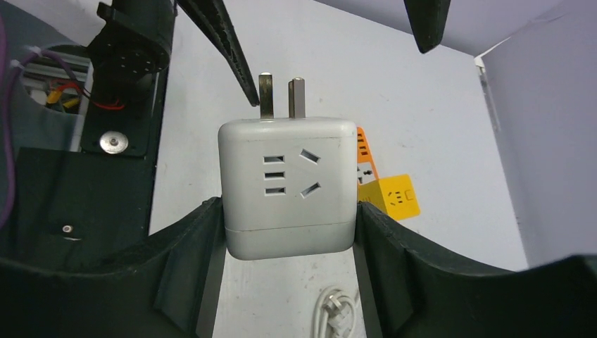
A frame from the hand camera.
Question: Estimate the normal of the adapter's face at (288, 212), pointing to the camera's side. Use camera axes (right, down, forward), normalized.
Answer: (0.14, 0.16, -0.98)

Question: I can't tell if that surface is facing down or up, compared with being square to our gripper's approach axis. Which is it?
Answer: up

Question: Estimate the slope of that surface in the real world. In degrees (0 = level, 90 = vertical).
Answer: 32°

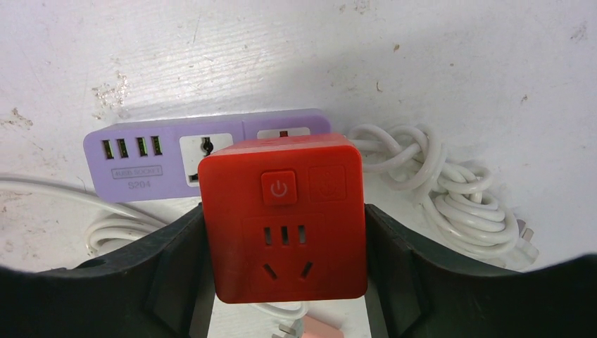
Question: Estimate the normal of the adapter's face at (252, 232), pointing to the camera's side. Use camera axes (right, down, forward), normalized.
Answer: (-0.04, 0.10, -0.99)

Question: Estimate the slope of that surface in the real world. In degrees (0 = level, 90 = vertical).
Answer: 12°

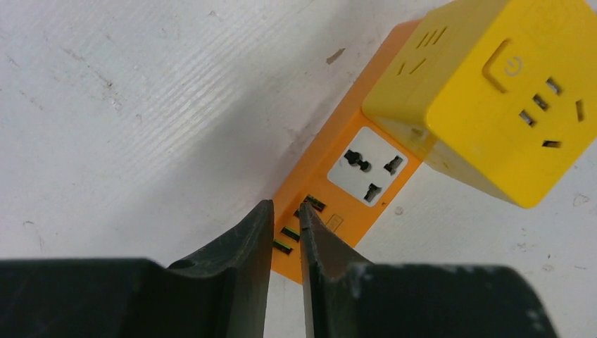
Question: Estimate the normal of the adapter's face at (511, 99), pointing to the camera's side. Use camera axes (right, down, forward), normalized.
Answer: (0.13, 0.27, -0.95)

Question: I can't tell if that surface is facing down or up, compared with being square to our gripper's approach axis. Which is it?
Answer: up

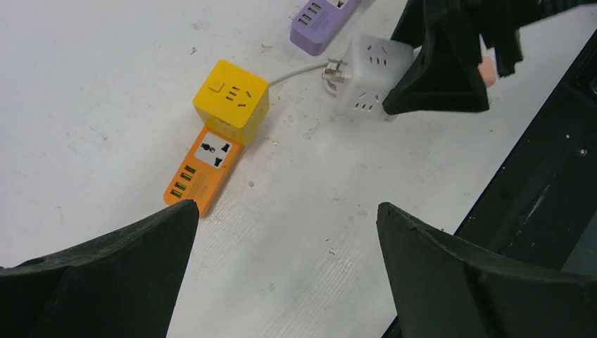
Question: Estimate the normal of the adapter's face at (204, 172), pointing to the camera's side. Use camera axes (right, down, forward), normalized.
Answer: (0.10, -0.18, -0.98)

